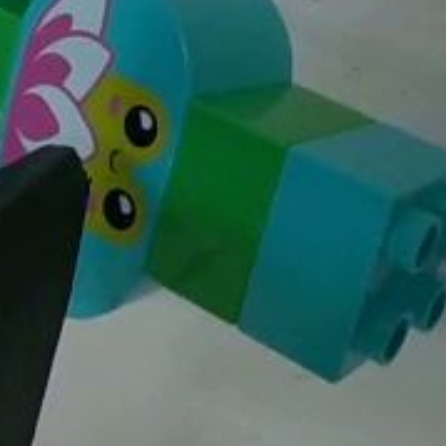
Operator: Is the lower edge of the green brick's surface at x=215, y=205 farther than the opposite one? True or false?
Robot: true
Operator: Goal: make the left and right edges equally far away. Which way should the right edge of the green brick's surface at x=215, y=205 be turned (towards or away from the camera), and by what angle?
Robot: turn it 36° away from the camera
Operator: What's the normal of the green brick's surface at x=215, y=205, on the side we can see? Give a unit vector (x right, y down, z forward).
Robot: [-0.57, 0.20, -0.80]
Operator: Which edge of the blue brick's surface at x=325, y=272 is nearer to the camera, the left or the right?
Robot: right
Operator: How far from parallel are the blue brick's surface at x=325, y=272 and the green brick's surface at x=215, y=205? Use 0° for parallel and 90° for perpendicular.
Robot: 1°
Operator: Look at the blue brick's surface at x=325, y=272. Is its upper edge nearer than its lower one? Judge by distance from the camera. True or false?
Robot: true
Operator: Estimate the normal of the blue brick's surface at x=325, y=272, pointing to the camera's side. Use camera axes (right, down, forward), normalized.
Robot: [-0.56, 0.20, -0.80]
